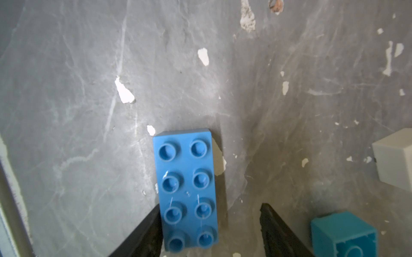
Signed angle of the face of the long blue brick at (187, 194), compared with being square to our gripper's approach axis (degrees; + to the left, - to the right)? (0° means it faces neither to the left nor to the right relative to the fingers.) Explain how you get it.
Normal (right, down, forward): (0.07, 0.06, -1.00)
Fingers: (0.04, -0.44, 0.90)
Result: -7

